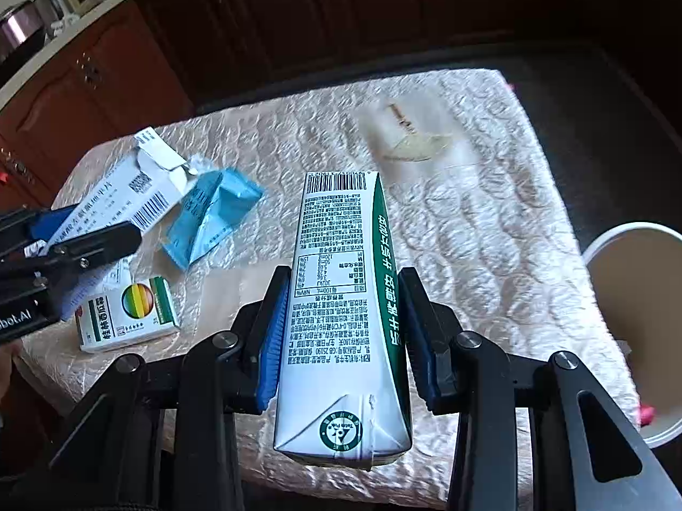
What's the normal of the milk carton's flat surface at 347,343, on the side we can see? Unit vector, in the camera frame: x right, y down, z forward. x=-0.03, y=-0.66, z=-0.76
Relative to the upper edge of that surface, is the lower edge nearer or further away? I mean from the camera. nearer
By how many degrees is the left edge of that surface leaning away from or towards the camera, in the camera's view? away by 1°
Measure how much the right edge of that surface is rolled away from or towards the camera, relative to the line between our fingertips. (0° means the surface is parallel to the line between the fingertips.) towards by 2°
